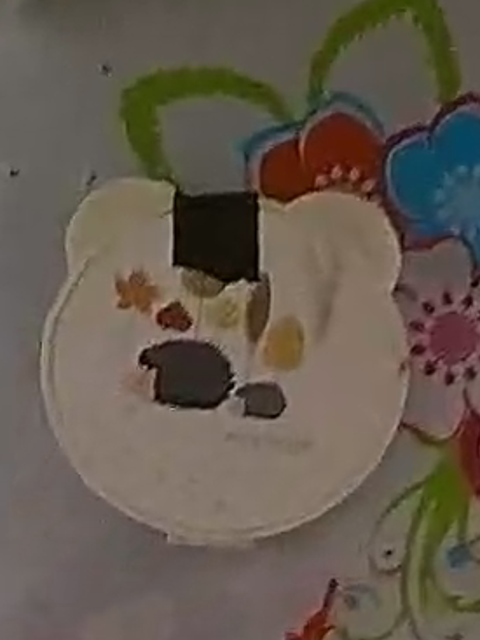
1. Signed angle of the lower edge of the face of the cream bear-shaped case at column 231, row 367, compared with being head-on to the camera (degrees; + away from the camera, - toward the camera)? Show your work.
Normal (right, down, forward): x=0.03, y=0.00, z=-1.00
Result: 3
